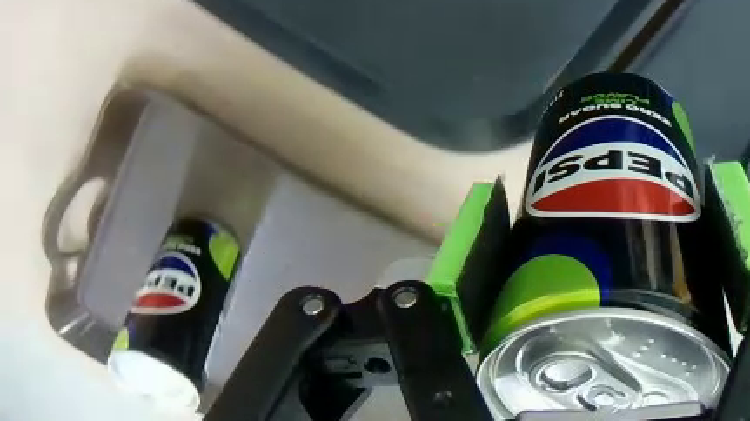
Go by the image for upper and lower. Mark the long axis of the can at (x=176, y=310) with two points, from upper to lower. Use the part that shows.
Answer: (x=213, y=222) and (x=145, y=398)
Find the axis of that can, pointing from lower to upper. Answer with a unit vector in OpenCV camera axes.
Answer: [0.12, -0.66, 0.74]
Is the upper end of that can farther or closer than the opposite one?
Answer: Farther
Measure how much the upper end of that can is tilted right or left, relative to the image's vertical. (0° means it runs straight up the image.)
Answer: Right by 21 degrees
